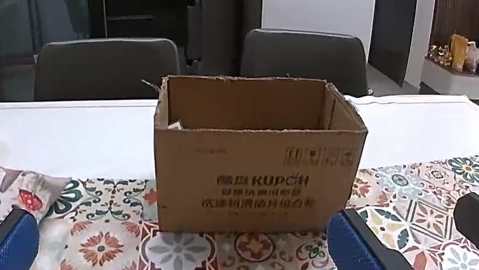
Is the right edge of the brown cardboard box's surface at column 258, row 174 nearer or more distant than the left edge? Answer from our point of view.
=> More distant
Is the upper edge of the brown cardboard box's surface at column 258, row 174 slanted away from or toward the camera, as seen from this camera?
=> Toward the camera
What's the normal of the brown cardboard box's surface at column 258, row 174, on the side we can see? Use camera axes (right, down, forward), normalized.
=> x=0.07, y=0.52, z=-0.85
